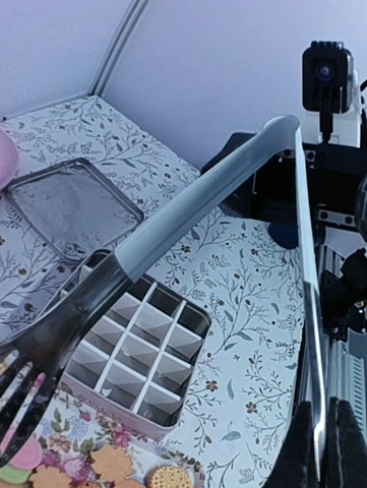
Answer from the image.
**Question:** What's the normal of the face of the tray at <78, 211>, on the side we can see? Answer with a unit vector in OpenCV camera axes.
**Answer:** (0.41, -0.66, -0.63)

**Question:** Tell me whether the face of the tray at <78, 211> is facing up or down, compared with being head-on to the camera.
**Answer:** up

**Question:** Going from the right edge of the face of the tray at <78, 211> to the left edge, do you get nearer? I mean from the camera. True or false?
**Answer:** true

